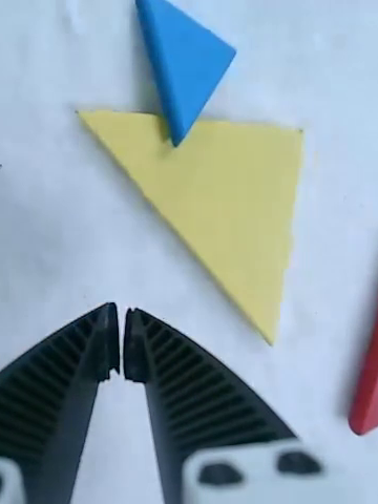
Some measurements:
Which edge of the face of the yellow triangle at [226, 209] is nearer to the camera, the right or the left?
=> left
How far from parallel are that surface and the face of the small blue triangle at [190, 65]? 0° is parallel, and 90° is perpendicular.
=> 12°
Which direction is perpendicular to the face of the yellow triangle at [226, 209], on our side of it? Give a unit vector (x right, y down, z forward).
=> x=0.11, y=0.13, z=-0.99
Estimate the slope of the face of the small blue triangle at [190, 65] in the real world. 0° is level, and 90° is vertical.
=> 15°
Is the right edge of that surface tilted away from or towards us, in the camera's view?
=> away
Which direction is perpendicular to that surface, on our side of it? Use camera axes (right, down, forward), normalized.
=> x=0.24, y=-0.05, z=-0.97
